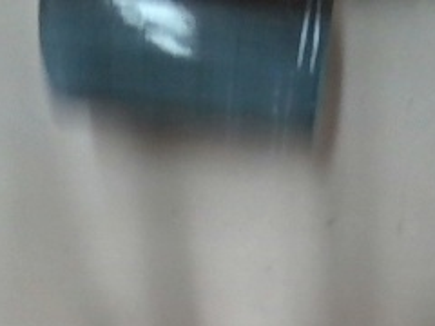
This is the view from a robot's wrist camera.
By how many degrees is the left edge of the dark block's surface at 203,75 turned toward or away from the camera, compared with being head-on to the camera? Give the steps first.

Normal (right, down, forward): x=-0.07, y=0.27, z=-0.96
Result: 5 degrees away

